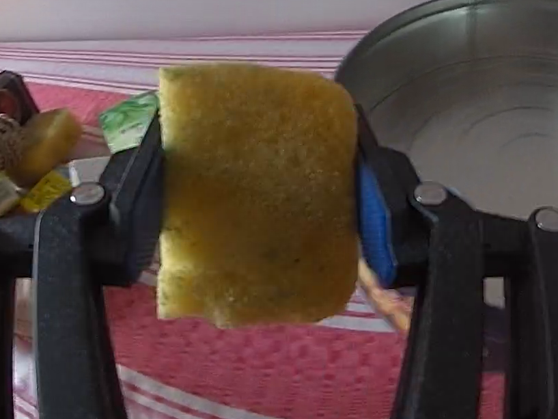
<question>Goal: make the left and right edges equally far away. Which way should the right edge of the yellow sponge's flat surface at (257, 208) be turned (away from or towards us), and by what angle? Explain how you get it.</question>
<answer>Normal (right, down, forward): (0.08, 0.12, -0.99)
Result: Turn it towards us by 2 deg.</answer>
